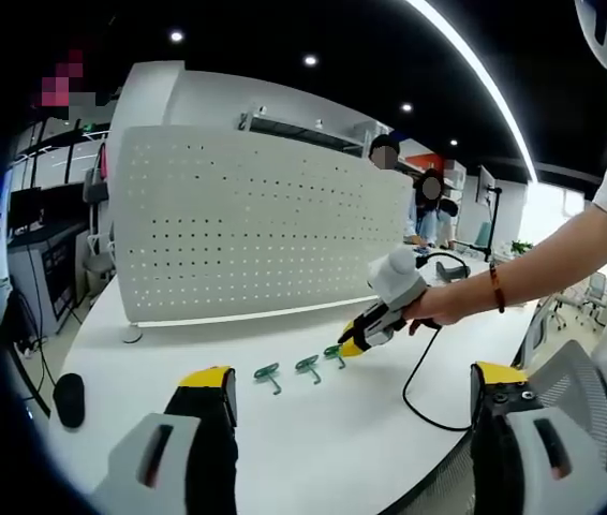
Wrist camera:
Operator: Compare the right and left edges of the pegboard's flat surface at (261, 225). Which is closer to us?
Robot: left
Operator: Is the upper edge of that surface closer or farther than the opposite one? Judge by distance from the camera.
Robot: closer
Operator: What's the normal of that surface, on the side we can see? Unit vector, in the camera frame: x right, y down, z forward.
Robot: [0.43, 0.28, -0.86]
